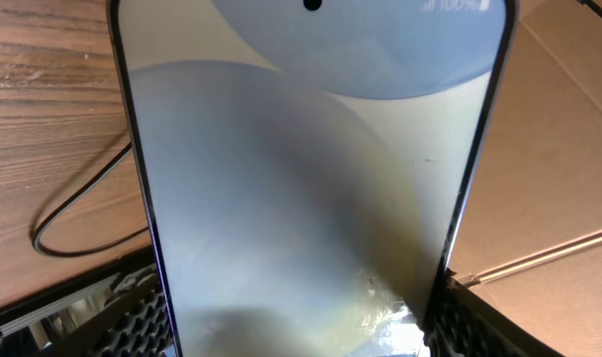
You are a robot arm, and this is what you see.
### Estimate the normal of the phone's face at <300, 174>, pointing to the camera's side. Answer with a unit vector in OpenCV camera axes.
[0.02, 0.41, -0.91]

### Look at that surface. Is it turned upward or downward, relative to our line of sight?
downward

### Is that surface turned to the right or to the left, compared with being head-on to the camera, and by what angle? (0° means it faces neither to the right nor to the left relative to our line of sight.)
1 deg to the right

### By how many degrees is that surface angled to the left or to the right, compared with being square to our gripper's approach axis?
1 deg to the left

